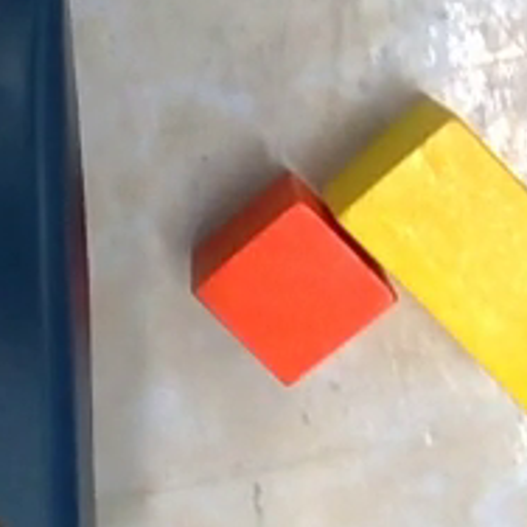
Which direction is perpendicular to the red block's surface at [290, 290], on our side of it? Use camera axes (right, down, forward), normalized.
[0.07, 0.24, -0.97]
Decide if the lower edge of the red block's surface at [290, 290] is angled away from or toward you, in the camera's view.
away from me
